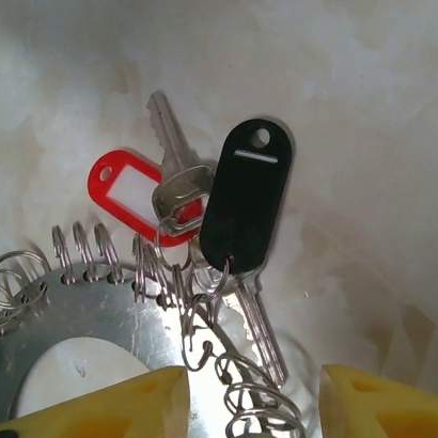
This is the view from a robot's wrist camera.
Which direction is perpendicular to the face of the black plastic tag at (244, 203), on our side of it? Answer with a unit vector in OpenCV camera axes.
(-0.35, -0.11, -0.93)
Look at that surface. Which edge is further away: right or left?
The left edge.
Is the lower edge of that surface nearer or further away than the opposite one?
Nearer.
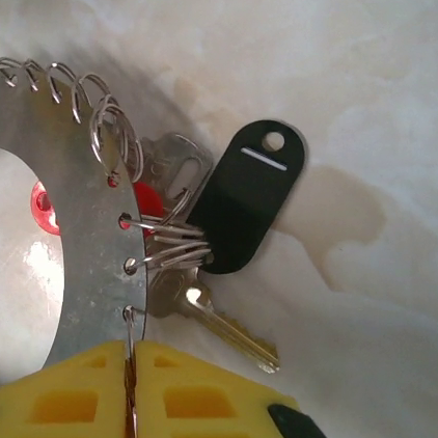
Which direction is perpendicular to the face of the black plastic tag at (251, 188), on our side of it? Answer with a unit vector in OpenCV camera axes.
(-0.18, -0.13, -0.98)
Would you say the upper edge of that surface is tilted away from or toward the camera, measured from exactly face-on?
Away from the camera.
